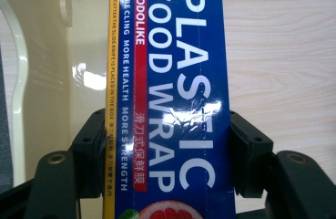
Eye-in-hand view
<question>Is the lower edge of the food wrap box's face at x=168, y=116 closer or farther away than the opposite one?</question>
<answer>Closer</answer>
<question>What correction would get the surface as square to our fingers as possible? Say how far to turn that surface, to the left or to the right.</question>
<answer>Turn it 4° to the left</answer>
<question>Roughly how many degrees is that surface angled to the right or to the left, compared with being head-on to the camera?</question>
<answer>11° to the right</answer>
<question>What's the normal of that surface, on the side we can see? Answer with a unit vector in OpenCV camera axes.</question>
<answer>(0.19, -0.17, -0.97)</answer>
